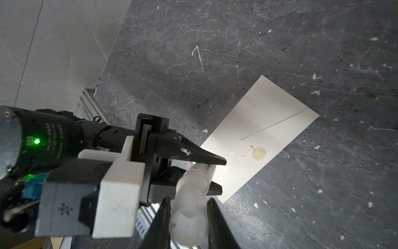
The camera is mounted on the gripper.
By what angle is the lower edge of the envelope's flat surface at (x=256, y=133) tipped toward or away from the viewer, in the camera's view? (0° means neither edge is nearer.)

Toward by 2 degrees.

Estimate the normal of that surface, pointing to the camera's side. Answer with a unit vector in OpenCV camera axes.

[-0.44, -0.09, -0.90]

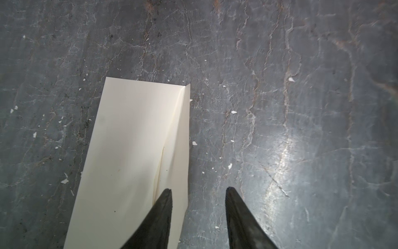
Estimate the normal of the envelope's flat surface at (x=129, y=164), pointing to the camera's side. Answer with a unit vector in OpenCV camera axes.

[-0.09, -0.14, -0.99]

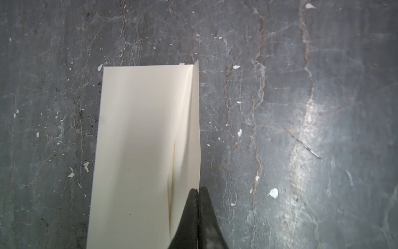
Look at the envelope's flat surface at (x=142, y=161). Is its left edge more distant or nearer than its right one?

More distant.

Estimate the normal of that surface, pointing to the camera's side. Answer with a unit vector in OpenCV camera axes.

[-0.21, -0.03, -0.98]

